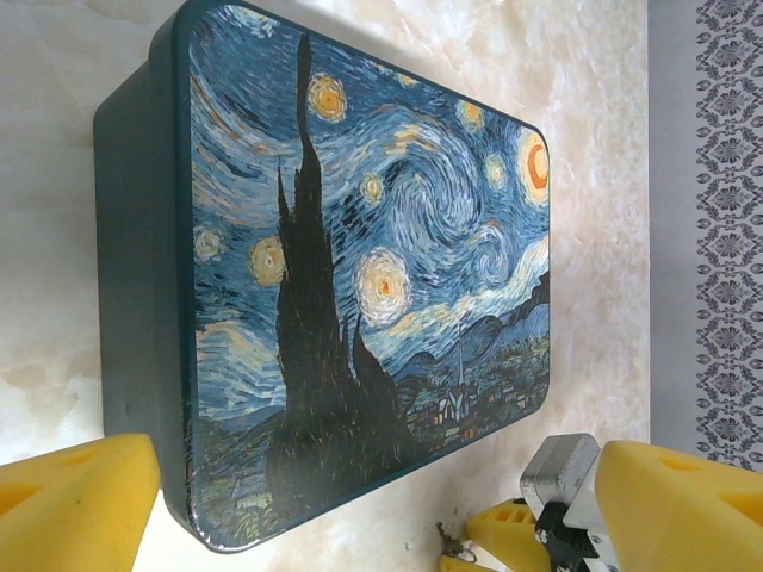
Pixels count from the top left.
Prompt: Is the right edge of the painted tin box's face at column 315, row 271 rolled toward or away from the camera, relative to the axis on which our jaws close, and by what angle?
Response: away by 45 deg

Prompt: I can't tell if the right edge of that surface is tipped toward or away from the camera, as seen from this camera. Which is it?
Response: away

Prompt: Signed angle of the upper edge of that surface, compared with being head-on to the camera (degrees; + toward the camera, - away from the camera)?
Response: 0

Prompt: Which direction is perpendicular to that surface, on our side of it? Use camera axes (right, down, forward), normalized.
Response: (0.71, 0.02, -0.70)

